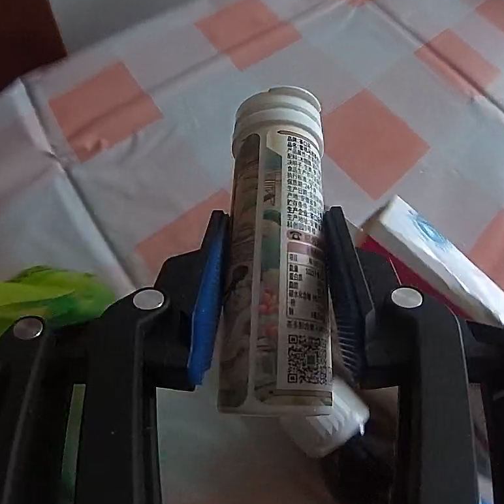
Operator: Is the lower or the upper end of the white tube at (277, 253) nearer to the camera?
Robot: The lower end.
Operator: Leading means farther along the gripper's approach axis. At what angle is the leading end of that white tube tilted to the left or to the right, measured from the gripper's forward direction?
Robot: 2 degrees to the right.
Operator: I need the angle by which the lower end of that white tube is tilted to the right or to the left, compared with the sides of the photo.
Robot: 2 degrees to the left.
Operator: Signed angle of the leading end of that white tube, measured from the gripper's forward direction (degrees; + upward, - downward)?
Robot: 26
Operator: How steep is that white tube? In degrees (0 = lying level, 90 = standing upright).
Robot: 14 degrees.
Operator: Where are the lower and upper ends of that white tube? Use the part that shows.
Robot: (272, 416) and (281, 86)
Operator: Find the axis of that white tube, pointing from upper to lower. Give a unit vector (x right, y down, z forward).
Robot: [-0.06, 0.86, -0.51]
